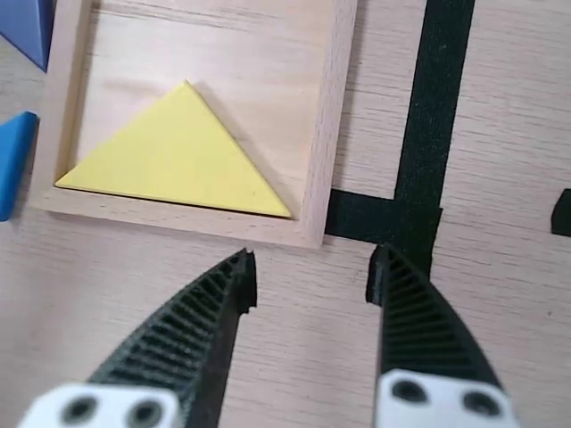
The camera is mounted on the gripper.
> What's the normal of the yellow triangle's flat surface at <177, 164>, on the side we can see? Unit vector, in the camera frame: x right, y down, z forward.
(-0.05, 0.03, -1.00)
